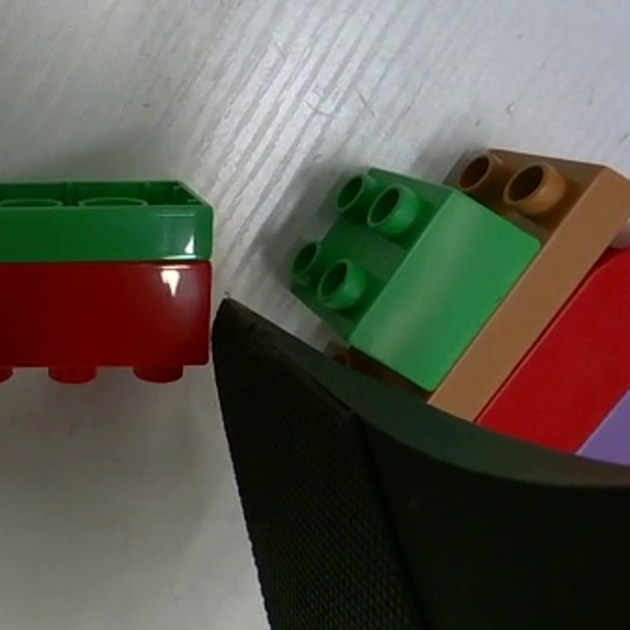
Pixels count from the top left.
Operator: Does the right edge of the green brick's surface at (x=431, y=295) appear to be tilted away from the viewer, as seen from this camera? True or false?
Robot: true
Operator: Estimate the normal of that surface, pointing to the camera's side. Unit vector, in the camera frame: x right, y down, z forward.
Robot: [0.31, 0.29, -0.91]
